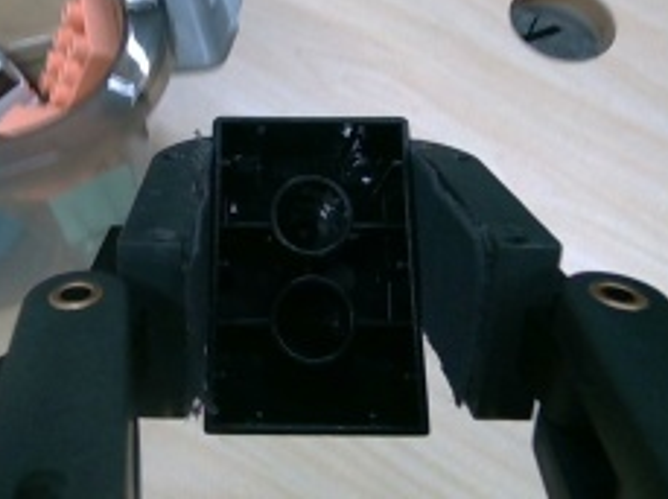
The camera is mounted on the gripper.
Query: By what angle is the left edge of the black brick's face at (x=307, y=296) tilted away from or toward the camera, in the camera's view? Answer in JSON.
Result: {"direction": "toward", "degrees": 2}
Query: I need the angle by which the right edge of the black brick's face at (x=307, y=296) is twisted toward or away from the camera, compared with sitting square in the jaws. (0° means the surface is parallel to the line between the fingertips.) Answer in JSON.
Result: {"direction": "toward", "degrees": 3}
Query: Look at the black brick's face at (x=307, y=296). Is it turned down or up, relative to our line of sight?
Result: up
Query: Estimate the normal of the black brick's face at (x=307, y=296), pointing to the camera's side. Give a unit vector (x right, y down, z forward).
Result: [0.07, -0.25, -0.97]
